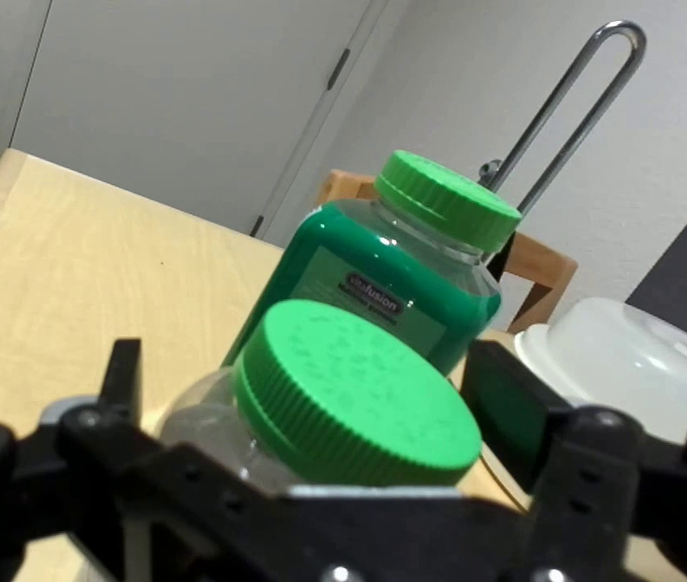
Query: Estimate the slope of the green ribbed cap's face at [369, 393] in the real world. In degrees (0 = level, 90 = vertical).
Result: 5 degrees
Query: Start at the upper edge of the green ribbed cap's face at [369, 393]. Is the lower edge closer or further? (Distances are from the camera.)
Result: Closer
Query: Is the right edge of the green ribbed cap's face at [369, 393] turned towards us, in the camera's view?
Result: No
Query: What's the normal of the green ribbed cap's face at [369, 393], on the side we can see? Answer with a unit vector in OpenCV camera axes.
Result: x=0.43, y=-0.81, z=-0.40
